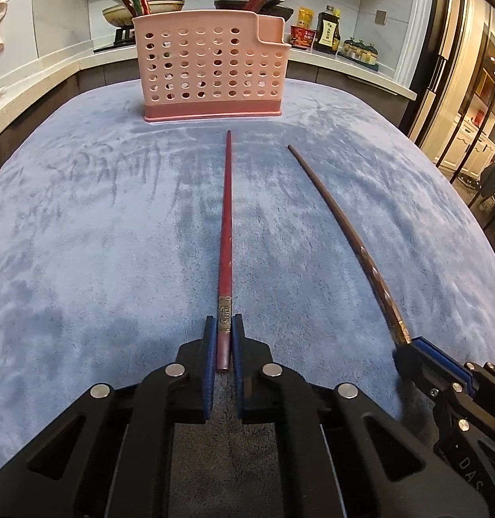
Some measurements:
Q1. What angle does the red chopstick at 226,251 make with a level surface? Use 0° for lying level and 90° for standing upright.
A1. 1 deg

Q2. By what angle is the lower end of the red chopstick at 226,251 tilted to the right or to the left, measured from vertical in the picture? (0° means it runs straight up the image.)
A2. 1 deg left

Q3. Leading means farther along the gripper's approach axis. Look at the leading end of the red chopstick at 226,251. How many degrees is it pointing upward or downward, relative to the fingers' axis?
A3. 39 deg up

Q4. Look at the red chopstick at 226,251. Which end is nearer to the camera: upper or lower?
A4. lower

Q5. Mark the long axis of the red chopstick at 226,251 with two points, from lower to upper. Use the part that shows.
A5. 222,373 and 229,130

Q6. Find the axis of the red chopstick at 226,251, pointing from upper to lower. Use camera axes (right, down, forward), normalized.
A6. (0.03, 0.82, -0.58)

